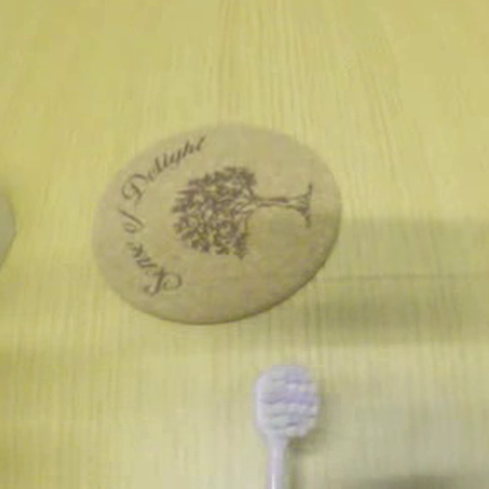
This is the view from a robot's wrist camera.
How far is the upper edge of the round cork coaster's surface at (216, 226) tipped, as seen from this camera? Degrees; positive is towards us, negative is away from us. -34
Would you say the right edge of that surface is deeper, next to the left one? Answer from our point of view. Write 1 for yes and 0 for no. 0
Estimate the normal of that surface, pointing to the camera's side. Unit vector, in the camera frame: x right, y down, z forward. x=-0.12, y=-0.53, z=-0.84
